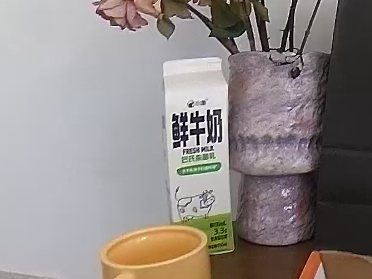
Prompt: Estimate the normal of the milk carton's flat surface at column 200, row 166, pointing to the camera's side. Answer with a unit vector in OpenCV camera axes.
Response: (0.11, 0.10, -0.99)

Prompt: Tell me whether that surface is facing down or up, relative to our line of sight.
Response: down

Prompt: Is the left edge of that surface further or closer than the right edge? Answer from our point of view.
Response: closer

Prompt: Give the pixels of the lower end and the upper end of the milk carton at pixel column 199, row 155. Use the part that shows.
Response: column 208, row 254 and column 196, row 57

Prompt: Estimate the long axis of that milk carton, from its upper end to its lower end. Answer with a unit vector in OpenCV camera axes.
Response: (0.09, 0.99, 0.09)

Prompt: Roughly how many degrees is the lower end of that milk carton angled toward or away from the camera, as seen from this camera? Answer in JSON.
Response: {"direction": "away", "degrees": 8}

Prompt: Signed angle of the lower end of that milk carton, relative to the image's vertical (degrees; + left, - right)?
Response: -3

